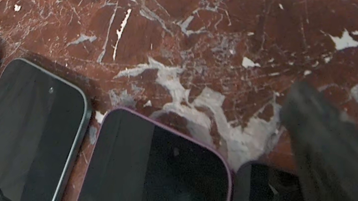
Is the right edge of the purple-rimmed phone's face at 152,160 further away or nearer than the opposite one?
nearer
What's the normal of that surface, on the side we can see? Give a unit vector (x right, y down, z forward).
[-0.24, -0.11, -0.96]
